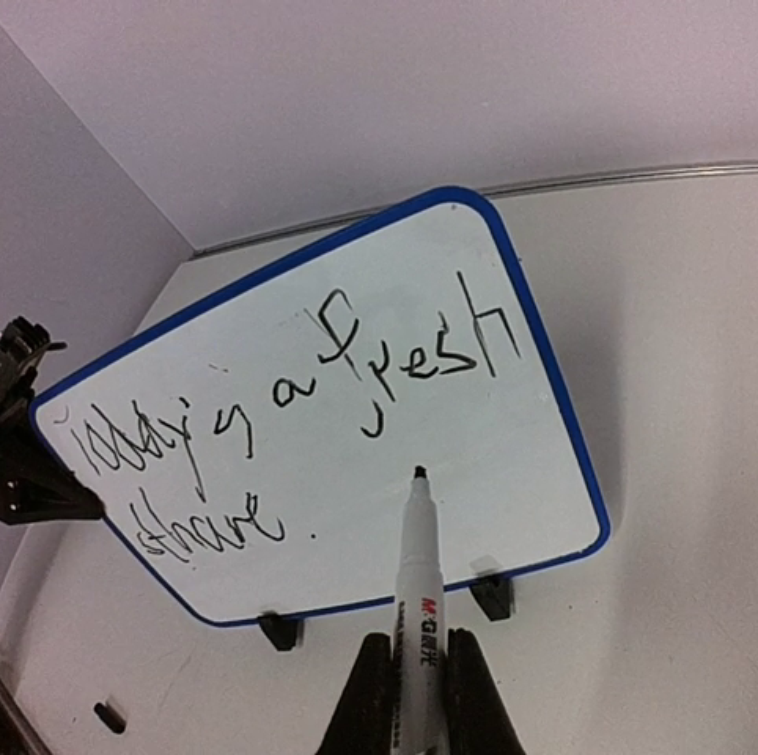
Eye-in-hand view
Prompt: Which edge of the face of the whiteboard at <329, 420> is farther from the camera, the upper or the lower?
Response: The lower edge.

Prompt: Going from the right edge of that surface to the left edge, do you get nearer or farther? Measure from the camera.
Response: Farther.

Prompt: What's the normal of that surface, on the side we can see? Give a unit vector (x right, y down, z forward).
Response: x=-0.15, y=0.52, z=-0.84

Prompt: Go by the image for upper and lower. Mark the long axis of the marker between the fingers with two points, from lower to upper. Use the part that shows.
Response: <418, 754> and <419, 467>

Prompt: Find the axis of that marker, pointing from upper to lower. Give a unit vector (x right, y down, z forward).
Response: x=-0.07, y=0.45, z=-0.89

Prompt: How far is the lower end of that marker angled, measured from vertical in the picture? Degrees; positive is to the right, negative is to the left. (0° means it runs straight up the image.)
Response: 0

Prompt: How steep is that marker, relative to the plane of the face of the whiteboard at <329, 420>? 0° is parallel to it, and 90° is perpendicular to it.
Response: 83°.

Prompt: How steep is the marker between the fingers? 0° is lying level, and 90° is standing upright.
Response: 21°.

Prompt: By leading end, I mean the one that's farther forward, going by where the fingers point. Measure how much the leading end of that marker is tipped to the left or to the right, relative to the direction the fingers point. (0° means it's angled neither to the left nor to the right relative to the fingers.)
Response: 0°.

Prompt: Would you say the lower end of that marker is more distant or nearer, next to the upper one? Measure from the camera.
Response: Nearer.

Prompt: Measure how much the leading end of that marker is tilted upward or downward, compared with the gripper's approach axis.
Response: 1° upward.

